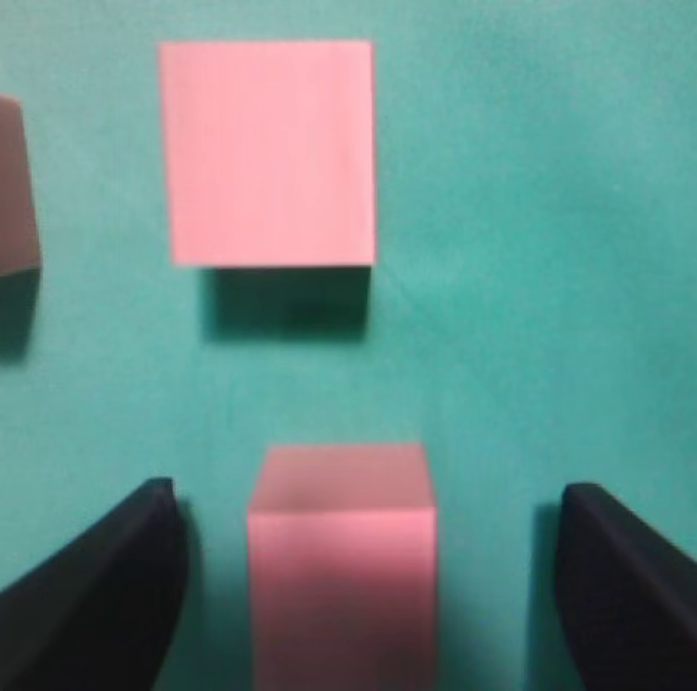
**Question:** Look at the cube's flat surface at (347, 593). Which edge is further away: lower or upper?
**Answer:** lower

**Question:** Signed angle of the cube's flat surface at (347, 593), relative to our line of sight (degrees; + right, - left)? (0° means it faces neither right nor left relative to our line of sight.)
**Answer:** -1

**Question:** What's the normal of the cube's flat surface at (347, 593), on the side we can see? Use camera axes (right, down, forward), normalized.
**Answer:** (-0.02, 0.20, -0.98)

